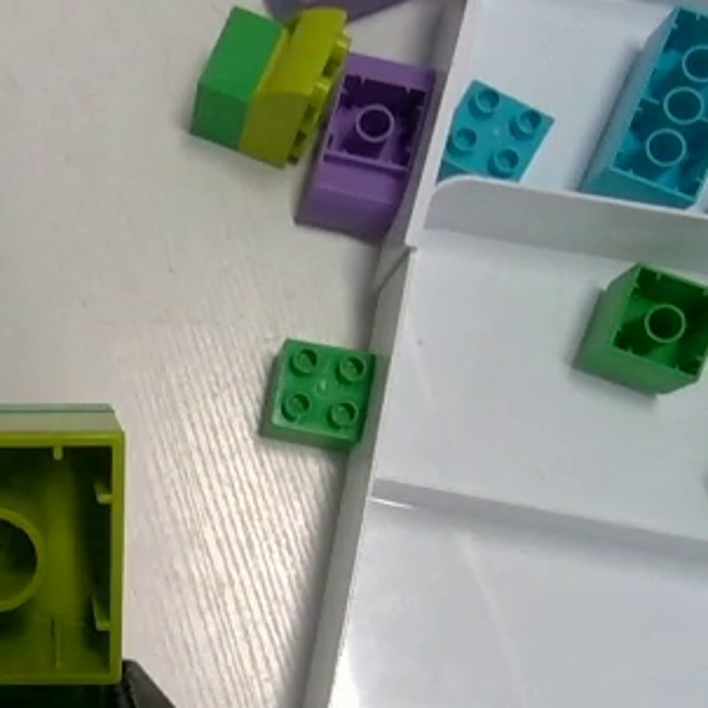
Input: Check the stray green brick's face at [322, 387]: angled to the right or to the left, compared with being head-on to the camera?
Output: Right
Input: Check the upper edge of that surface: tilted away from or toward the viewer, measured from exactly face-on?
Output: Away
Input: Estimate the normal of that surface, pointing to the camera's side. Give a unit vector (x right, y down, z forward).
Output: [0.26, -0.28, -0.92]
